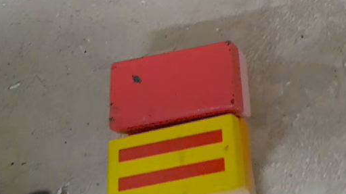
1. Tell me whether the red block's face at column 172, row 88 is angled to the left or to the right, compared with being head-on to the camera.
left
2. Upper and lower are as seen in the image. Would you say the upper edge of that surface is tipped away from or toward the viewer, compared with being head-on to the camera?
away
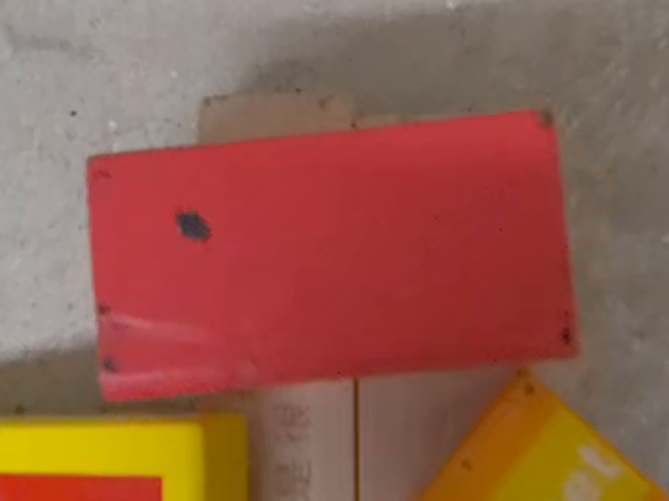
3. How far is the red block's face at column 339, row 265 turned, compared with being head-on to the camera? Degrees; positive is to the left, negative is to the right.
5
